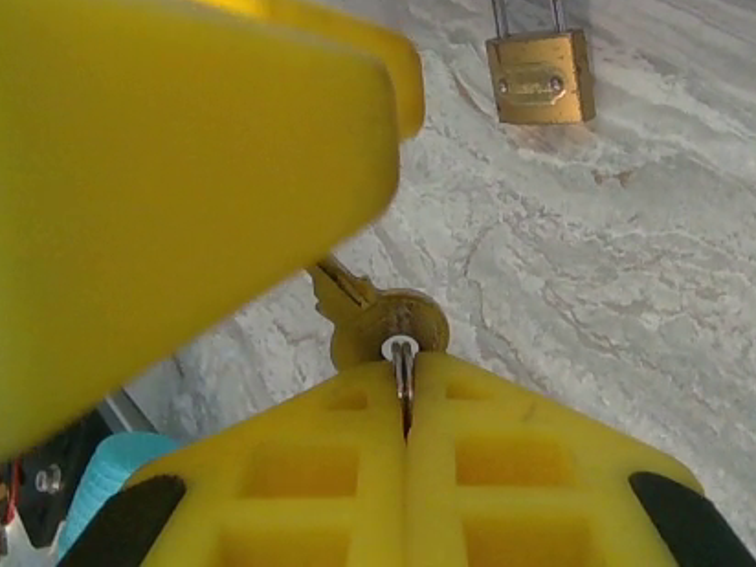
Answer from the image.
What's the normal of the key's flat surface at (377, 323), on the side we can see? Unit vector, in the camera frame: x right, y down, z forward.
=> x=-0.12, y=0.38, z=-0.92
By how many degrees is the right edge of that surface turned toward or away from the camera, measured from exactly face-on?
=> toward by 8°
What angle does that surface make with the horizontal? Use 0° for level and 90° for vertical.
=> 44°
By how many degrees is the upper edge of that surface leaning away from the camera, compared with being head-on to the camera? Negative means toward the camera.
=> -26
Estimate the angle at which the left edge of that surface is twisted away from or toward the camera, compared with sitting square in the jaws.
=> away by 5°
